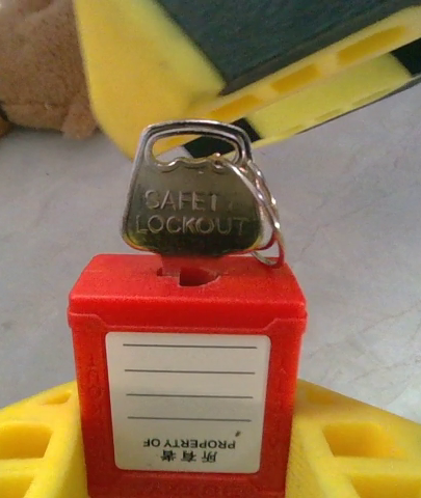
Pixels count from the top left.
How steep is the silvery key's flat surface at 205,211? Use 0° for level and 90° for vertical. 38°
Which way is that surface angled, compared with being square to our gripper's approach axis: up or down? up
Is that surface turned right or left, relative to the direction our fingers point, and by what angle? 3° left
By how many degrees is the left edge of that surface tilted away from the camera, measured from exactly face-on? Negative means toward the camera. 0
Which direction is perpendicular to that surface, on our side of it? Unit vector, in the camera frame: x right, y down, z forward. x=0.01, y=-0.04, z=-1.00
